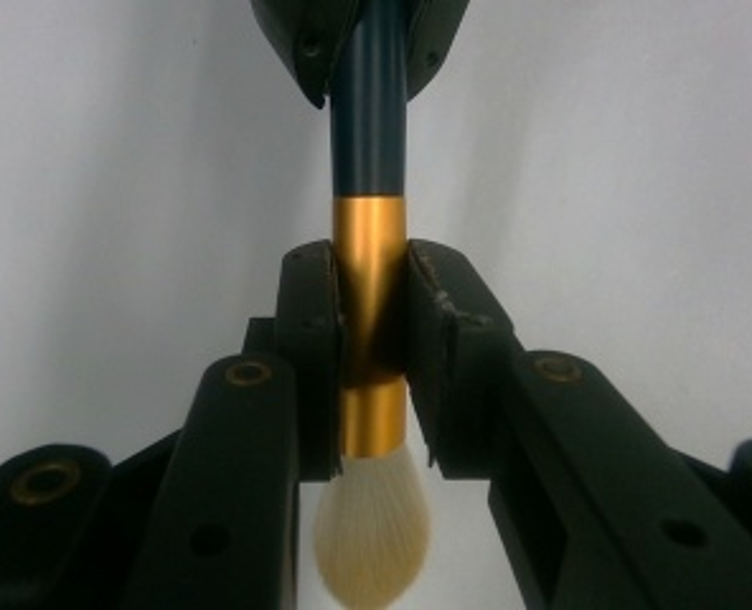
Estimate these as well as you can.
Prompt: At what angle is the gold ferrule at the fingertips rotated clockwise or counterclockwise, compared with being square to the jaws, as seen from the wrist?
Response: counterclockwise by 4 degrees

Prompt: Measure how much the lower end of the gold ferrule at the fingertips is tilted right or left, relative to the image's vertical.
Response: right by 2 degrees

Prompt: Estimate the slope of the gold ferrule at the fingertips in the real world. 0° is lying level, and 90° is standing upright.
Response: 10 degrees

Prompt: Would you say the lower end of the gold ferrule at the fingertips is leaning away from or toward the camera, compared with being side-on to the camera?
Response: away

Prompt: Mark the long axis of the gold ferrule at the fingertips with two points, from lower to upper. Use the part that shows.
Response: (x=377, y=456) and (x=367, y=196)

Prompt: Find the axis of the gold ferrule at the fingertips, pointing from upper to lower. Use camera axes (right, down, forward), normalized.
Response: (0.04, 0.98, 0.20)

